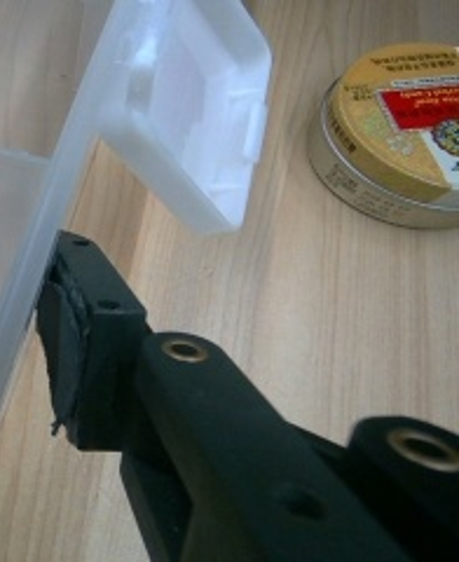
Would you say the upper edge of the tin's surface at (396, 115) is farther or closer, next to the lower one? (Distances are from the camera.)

Farther

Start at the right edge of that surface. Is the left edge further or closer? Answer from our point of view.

Closer

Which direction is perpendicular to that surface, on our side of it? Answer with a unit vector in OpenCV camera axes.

x=0.34, y=-0.43, z=-0.83

